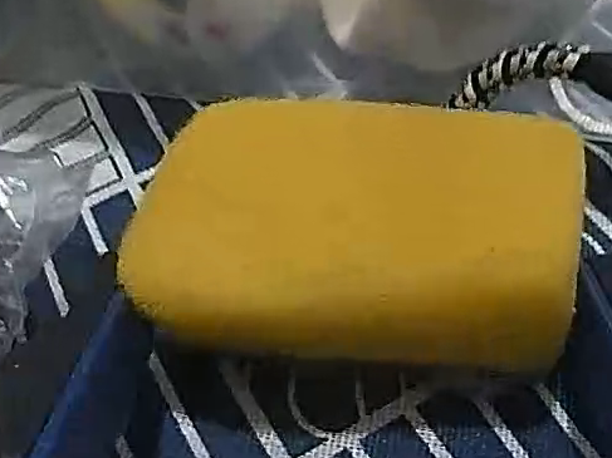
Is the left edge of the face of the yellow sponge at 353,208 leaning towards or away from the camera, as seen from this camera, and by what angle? 7° away from the camera
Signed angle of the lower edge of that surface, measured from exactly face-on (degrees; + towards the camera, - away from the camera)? 36
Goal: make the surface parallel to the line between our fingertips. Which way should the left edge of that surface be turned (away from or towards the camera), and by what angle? Turn it 6° towards the camera
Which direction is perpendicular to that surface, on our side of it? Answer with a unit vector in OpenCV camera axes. [-0.15, -0.57, -0.81]
